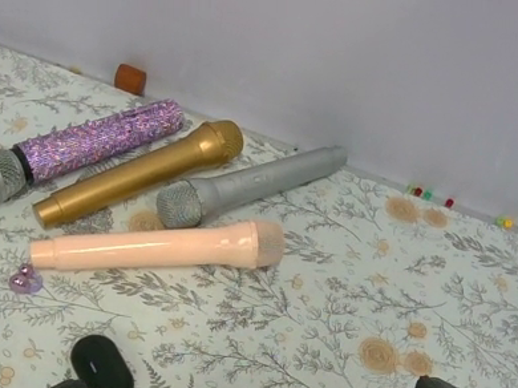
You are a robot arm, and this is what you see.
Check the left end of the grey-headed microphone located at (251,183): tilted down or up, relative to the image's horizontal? Down
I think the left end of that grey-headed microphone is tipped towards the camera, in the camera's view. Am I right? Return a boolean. True
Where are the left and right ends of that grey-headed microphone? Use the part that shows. (157,212) and (346,154)
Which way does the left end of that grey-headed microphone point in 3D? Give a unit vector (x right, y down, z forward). (-0.76, 0.24, -0.60)
